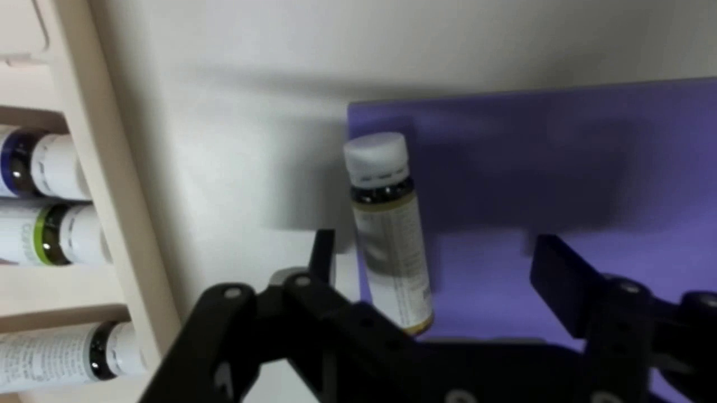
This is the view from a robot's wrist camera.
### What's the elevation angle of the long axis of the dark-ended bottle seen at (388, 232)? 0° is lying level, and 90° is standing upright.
4°

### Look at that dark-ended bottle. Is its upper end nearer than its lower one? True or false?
True

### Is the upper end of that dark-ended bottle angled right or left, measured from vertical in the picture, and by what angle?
12° left

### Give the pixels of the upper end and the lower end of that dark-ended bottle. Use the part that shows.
(367, 134) and (410, 335)

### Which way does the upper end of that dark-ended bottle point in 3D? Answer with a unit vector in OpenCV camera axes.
(-0.22, -0.92, -0.32)

